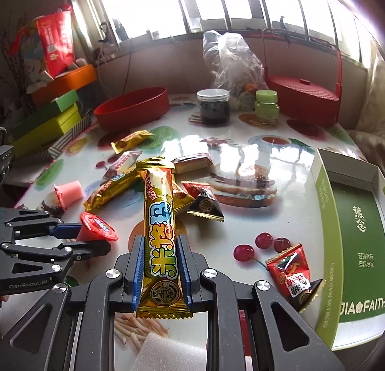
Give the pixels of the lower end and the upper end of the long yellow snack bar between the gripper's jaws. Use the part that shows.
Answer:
column 162, row 319 and column 158, row 157
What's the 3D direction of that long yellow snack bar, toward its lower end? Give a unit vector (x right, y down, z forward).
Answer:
[0.13, 0.79, -0.59]
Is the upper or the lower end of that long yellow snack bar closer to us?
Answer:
Lower
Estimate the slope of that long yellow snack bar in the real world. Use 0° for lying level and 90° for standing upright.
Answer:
9°
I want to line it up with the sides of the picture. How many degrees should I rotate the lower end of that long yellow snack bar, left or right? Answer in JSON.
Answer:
{"turn": "left", "degrees": 1}
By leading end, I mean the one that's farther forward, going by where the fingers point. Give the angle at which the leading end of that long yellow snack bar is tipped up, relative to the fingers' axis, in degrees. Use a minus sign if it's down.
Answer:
41
